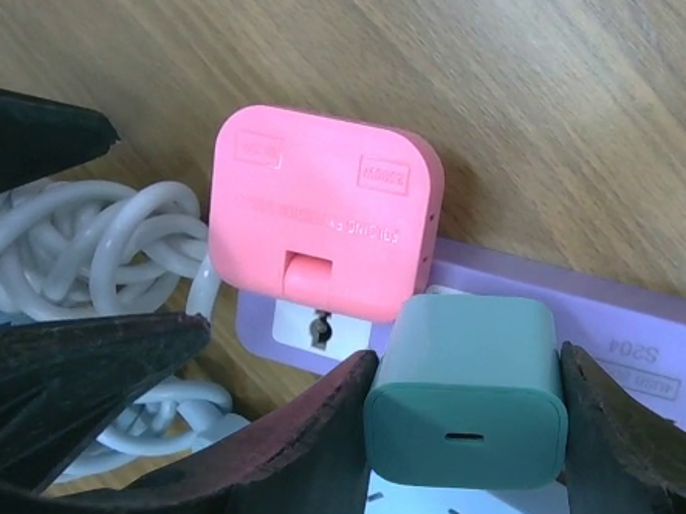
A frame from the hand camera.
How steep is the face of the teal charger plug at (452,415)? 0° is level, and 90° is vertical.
13 degrees
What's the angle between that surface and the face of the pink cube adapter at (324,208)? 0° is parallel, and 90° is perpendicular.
12 degrees
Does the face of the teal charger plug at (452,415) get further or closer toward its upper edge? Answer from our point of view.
Closer
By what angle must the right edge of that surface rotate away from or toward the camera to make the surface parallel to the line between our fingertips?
Turn it away from the camera by 1 degree
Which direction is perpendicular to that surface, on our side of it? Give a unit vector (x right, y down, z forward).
(-0.24, 0.31, -0.92)
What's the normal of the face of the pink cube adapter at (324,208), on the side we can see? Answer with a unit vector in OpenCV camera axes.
(-0.40, 0.18, -0.90)
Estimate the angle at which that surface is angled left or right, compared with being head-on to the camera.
Left by 26 degrees
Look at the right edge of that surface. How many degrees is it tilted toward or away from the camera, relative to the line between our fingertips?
Toward the camera by 10 degrees
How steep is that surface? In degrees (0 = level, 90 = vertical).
2 degrees
